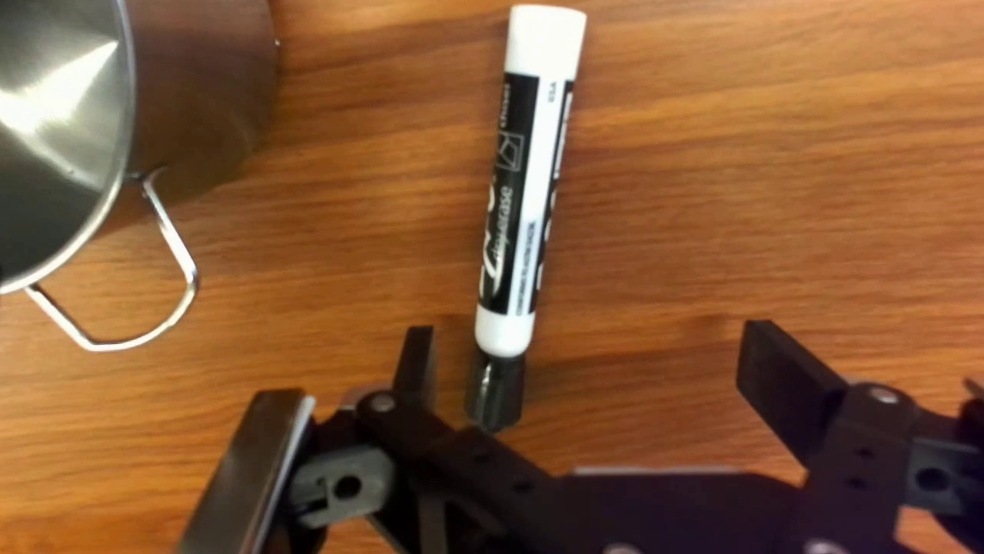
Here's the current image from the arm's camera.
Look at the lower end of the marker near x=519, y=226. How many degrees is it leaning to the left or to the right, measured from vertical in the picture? 8° left
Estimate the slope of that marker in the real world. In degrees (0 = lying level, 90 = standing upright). 1°
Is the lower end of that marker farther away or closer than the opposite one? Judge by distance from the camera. Farther away
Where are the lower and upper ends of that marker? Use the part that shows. x=490, y=431 and x=550, y=6
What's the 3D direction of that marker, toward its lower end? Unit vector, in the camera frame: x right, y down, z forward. [-0.12, 0.92, 0.38]
